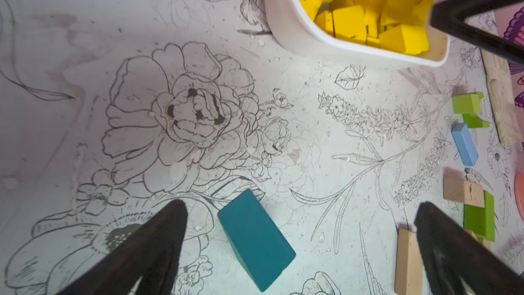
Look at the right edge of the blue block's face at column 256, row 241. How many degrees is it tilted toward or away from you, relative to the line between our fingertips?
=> 5 degrees away from me
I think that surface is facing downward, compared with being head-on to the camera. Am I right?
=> Nope
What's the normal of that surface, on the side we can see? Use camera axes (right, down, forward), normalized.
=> [-0.03, -0.59, -0.81]
